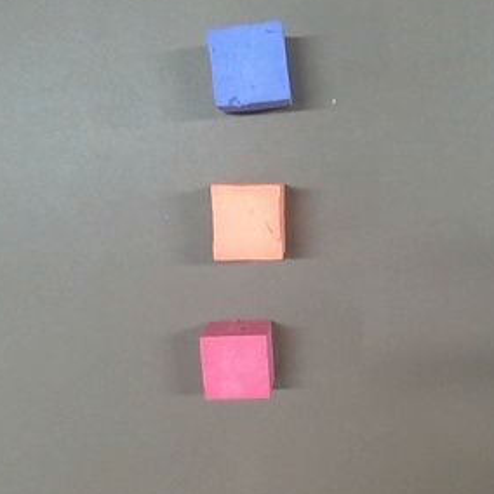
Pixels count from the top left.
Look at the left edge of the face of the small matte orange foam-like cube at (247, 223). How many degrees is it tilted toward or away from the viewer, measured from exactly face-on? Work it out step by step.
Normal (right, down, forward): x=-0.11, y=0.09, z=-0.99
Result: 6 degrees away
